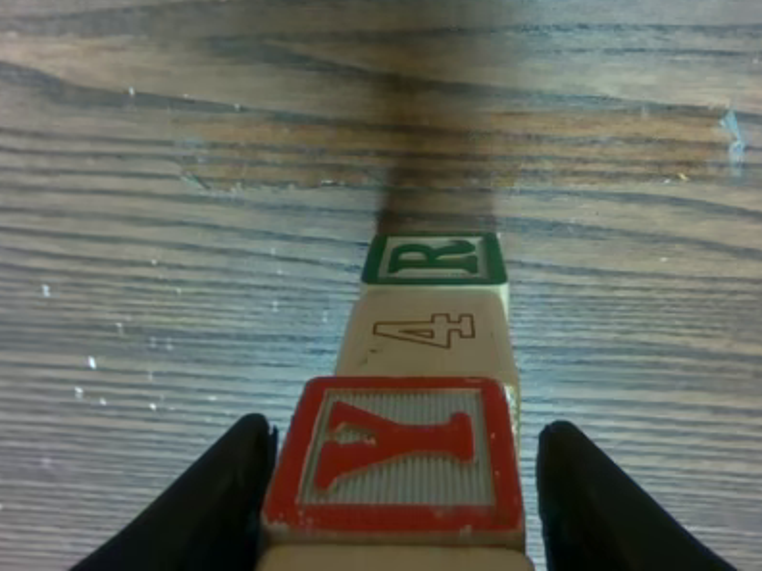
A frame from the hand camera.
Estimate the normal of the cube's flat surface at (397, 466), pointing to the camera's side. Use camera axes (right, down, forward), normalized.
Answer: (-0.03, -0.89, -0.46)
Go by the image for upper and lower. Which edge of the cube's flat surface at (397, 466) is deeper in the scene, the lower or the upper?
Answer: upper
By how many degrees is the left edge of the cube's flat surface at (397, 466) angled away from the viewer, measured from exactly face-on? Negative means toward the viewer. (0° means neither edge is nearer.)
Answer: 2
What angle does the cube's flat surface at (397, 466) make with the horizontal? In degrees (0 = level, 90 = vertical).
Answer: 88 degrees
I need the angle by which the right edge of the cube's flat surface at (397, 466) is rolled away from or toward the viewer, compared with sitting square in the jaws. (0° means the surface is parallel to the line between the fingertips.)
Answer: 1 degree toward
